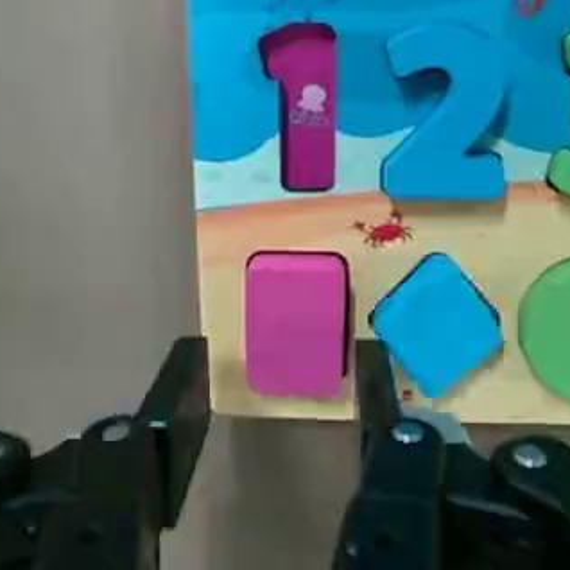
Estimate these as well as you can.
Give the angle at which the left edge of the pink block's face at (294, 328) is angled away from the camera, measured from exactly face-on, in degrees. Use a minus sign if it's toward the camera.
6
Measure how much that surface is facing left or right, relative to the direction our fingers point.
2 degrees left
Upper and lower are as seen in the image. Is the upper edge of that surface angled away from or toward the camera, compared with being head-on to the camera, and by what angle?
26 degrees toward the camera
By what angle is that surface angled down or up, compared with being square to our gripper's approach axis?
4 degrees down
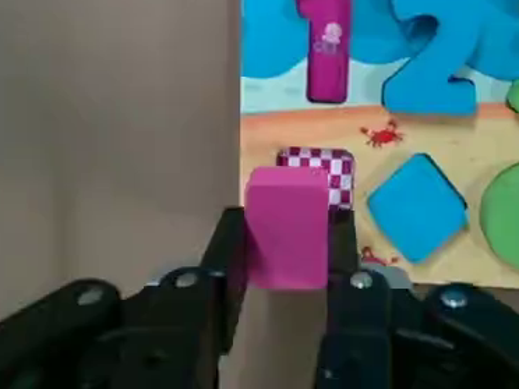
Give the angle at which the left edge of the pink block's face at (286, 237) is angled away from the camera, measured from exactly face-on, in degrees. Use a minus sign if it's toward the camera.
1
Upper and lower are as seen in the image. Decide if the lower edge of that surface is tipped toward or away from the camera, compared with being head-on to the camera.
away from the camera
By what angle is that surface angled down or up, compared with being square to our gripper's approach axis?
0 degrees
